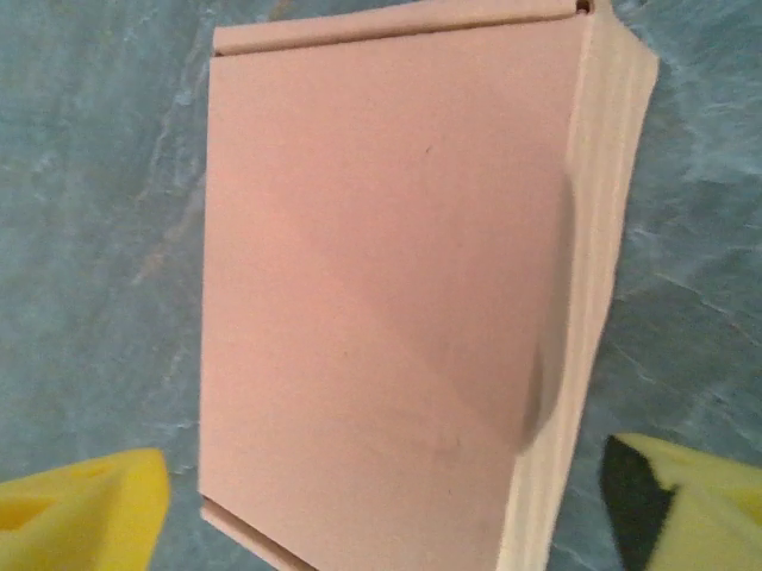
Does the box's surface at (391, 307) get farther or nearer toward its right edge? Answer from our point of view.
Nearer.
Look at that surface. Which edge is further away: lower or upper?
Lower.
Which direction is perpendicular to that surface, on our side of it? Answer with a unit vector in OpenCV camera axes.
x=-0.58, y=0.09, z=-0.81
